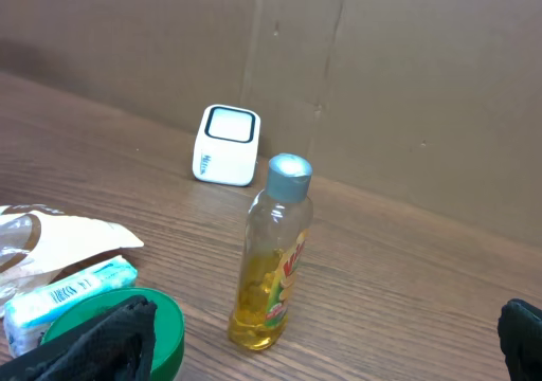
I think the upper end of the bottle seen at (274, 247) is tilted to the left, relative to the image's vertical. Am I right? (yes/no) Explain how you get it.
Ends: upper (292, 154); lower (253, 349)
Result: No

